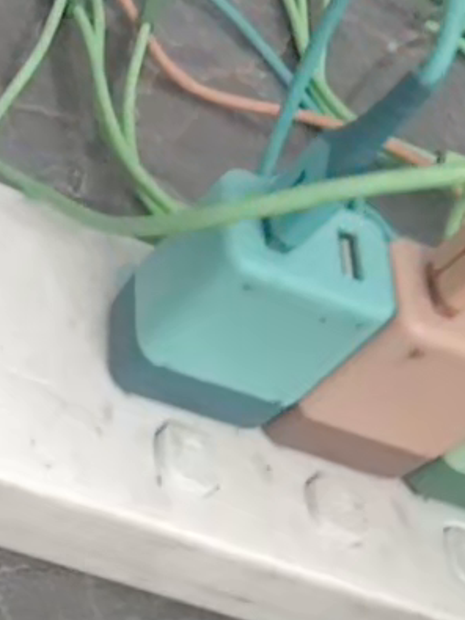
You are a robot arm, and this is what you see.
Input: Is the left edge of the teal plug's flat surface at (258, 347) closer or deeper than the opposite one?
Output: closer
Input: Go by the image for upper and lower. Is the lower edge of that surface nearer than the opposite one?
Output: no
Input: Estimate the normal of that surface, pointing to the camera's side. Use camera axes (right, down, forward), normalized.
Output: x=0.09, y=0.77, z=-0.63
